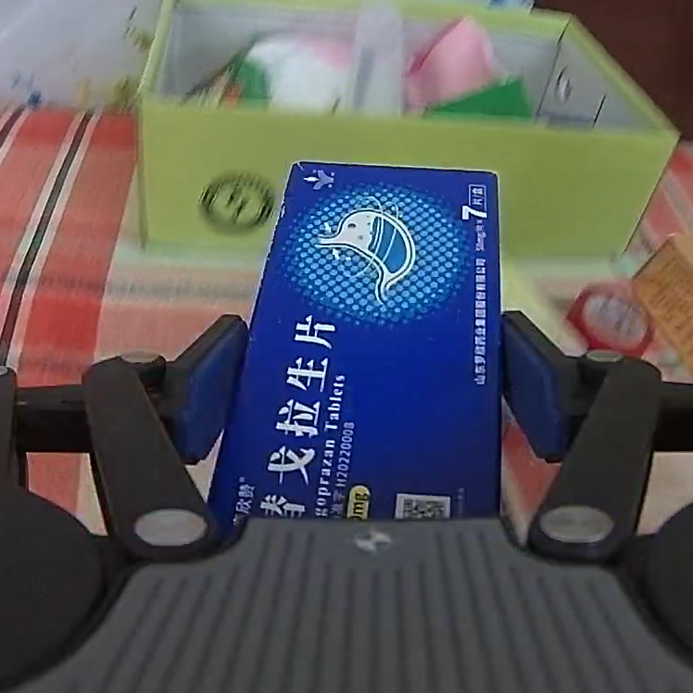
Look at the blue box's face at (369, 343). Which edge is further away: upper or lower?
Upper.

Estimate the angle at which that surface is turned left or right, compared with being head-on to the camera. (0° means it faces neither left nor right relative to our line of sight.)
0°.

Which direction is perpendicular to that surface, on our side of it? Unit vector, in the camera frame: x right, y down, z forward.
(-0.02, -0.51, -0.86)

